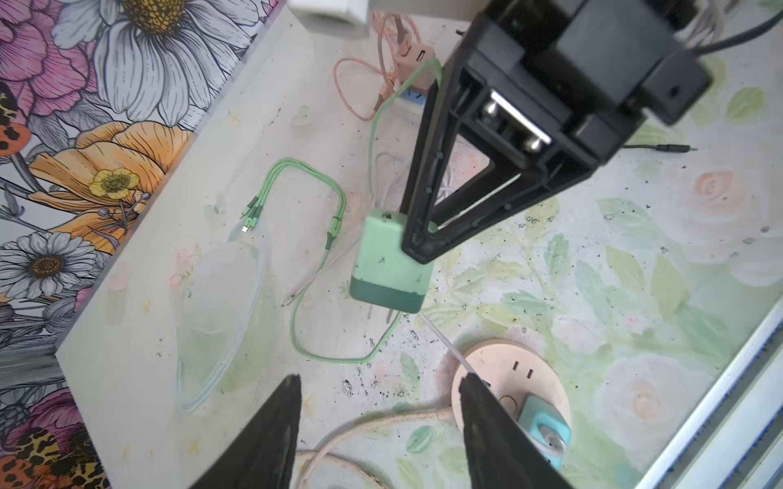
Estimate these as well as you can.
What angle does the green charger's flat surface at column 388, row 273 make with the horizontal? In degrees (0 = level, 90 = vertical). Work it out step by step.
Normal (right, down, forward): [-0.04, 0.34, -0.94]
Up: [-0.27, -0.16, -0.95]
Result: 32°

